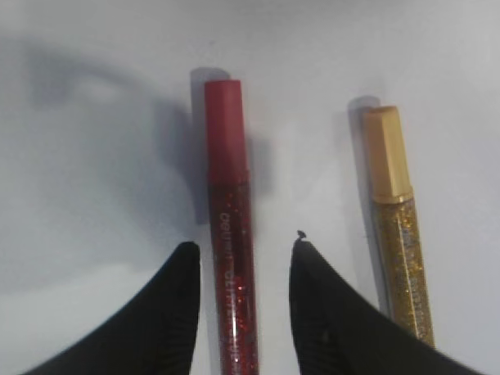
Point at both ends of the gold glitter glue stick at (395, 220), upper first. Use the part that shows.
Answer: (380, 107) and (414, 345)
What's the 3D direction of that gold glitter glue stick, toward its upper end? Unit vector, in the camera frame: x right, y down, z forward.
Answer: x=-0.22, y=-0.92, z=-0.32
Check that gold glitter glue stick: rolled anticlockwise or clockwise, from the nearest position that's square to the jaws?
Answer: anticlockwise
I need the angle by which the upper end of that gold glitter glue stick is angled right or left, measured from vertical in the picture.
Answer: 8° left
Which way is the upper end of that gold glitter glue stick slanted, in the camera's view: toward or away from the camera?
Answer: toward the camera
